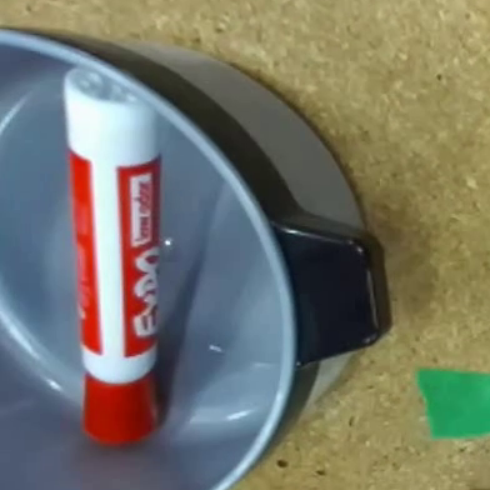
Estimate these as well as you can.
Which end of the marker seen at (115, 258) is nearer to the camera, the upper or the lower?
the upper end
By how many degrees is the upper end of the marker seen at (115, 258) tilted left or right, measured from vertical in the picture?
left by 2 degrees
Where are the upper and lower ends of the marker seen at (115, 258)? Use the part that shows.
(109, 70) and (121, 444)
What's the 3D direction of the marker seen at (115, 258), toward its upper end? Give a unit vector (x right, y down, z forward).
[0.05, -0.78, -0.62]
